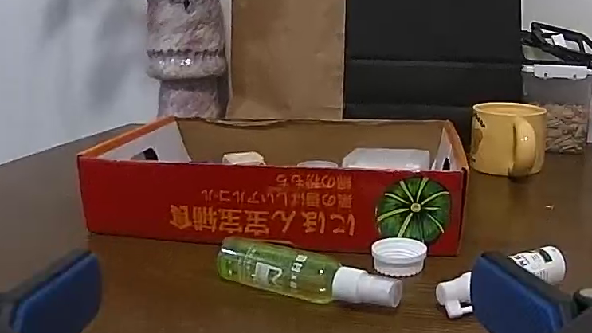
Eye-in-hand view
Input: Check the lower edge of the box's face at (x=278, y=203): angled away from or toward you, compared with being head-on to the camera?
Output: away
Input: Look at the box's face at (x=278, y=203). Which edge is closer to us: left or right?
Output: right
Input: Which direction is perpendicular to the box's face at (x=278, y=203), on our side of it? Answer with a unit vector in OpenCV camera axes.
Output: x=-0.18, y=0.29, z=-0.94
